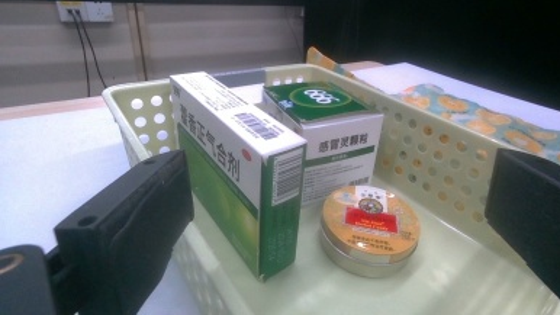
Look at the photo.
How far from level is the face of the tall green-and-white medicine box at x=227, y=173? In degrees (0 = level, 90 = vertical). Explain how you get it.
Normal (right, down, forward): (-0.81, 0.25, -0.53)
Up: (0.03, -0.83, -0.56)
Result: 86 degrees.
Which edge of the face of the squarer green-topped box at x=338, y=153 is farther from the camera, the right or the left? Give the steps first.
Normal (right, down, forward): (0.41, 0.48, -0.78)
Result: Right.
